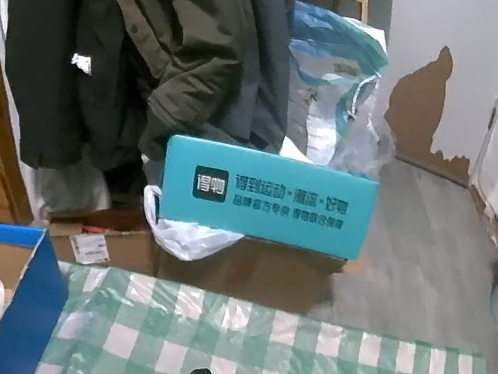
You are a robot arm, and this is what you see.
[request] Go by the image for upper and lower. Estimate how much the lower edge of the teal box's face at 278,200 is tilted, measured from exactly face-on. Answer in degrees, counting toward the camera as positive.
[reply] -20
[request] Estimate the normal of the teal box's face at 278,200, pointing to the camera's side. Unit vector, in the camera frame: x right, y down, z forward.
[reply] [0.06, 0.30, -0.95]
